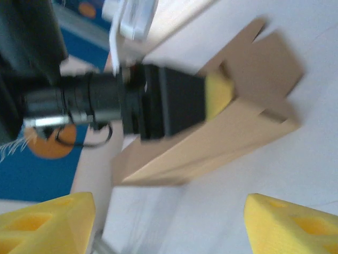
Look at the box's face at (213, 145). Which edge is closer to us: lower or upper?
upper
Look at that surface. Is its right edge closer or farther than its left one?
farther
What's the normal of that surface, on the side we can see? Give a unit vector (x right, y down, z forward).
[0.20, 0.84, -0.50]
